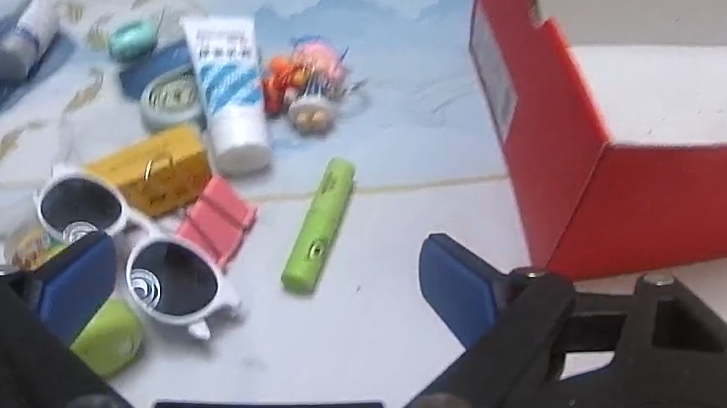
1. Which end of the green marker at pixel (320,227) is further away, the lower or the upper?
Upper.
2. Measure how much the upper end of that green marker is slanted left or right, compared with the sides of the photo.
Right by 21°.
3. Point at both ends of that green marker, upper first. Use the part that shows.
(345,159) and (293,295)
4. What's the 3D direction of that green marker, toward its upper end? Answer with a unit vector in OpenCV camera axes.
(0.25, -0.77, 0.58)
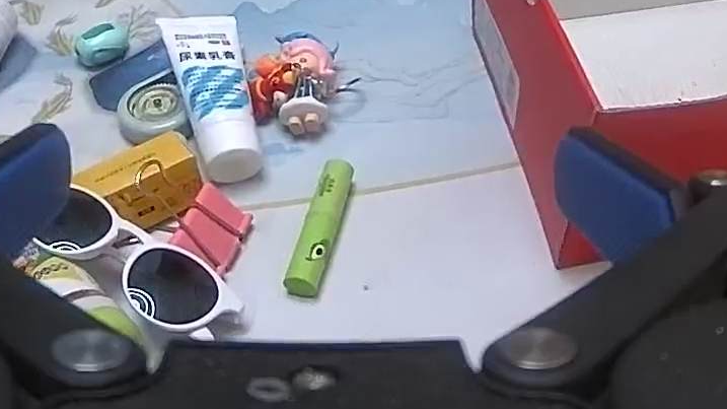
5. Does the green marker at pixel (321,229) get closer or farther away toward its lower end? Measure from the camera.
Closer.
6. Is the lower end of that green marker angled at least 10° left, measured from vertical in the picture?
Yep.
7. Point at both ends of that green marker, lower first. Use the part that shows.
(298,297) and (343,160)
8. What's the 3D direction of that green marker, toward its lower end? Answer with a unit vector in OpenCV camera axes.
(-0.21, 0.77, -0.61)
